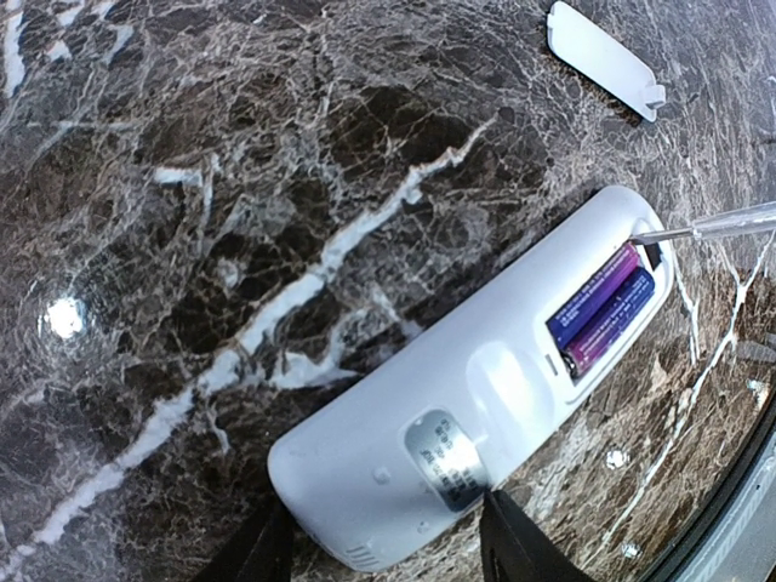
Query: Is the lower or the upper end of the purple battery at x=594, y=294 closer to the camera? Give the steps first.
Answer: Ends: upper x=635, y=248; lower x=551, y=339
Axis, lower to upper (right, down, forward): [0.77, -0.58, 0.26]
Result: lower
